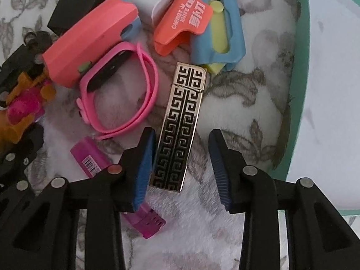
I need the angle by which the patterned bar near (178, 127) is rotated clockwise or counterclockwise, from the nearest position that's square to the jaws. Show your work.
Ends: upper (192, 65); lower (164, 189)
Axis, lower to upper (right, down, forward): x=0.22, y=-0.98, z=-0.01
Fingers: x=0.00, y=-0.50, z=0.87
Result: Clockwise by 14°
